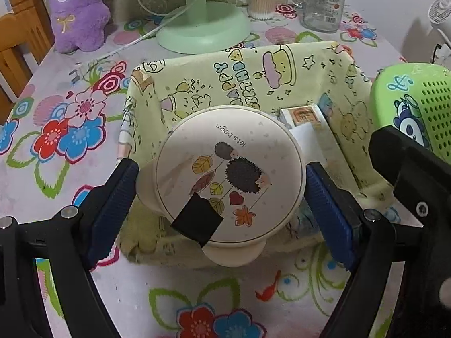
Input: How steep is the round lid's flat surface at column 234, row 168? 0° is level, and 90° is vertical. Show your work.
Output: Normal (right, down, forward): x=0.02, y=-0.33, z=-0.94
Up: x=-0.04, y=-0.49, z=-0.87
Result: 10 deg
